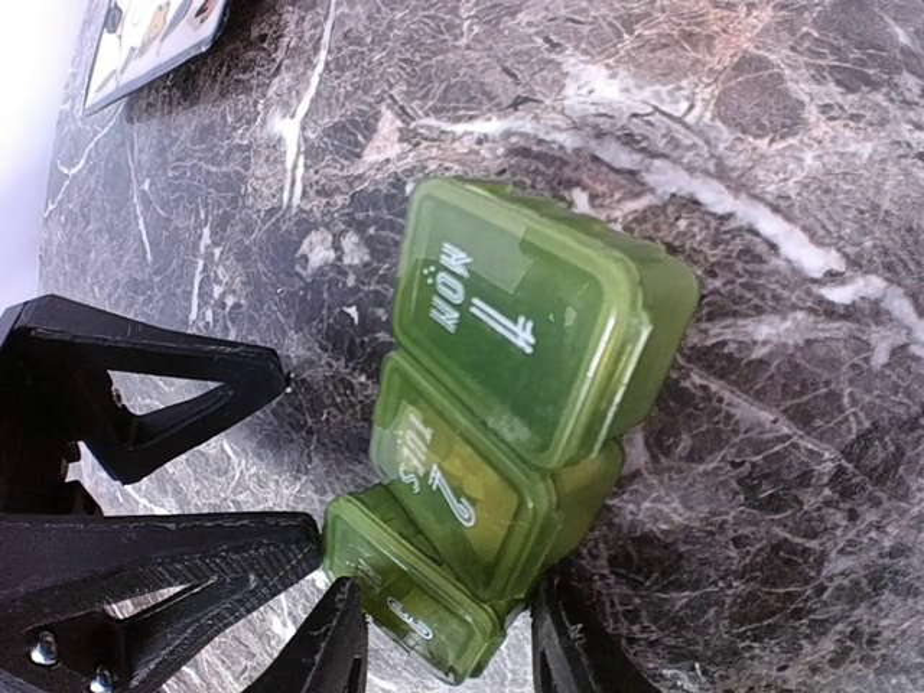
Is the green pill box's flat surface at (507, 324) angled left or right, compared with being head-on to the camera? Left
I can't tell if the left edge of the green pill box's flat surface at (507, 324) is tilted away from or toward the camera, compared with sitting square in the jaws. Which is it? Away from the camera
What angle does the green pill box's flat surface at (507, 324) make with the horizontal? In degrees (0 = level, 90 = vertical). 13 deg
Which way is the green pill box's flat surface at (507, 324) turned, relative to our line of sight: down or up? Down
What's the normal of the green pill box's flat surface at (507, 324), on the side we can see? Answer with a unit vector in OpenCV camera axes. [-0.68, 0.18, -0.72]
